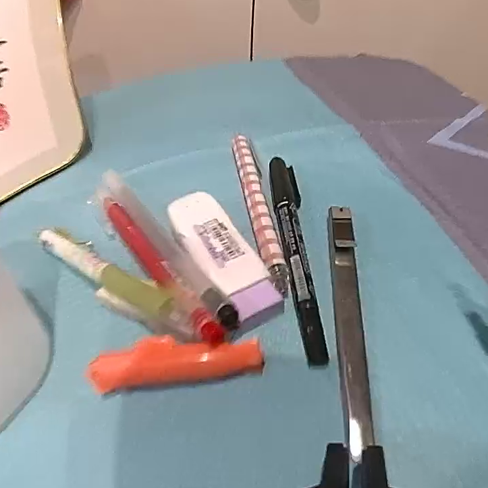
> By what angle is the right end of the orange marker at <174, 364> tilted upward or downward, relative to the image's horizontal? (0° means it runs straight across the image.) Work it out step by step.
Ends: right <263, 357>; left <86, 370>
Result: 4° upward
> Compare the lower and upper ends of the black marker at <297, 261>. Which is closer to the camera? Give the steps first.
Ends: upper <277, 157>; lower <319, 366>
Axis, lower to upper (right, down, forward): (-0.06, -0.68, 0.73)
Result: the lower end
